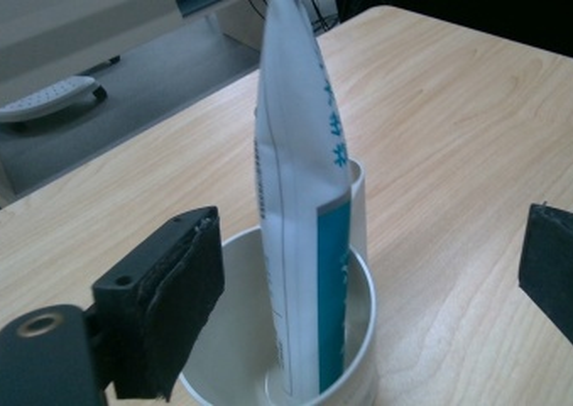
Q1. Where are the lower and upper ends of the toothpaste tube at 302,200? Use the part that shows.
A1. 319,398 and 285,0

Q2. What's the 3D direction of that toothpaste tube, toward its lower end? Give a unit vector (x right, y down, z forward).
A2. (0.09, 0.92, 0.38)

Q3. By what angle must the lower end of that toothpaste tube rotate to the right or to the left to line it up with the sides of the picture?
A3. Turn it left by 5 degrees

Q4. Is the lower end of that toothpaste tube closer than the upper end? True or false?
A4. False

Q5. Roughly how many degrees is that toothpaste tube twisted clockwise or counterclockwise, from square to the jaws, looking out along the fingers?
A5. CCW by 3 degrees

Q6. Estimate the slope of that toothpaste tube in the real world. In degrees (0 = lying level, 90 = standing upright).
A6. 63 degrees

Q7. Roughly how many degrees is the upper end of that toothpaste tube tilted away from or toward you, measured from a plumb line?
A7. Away by 25 degrees

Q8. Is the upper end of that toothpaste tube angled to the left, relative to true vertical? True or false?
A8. False

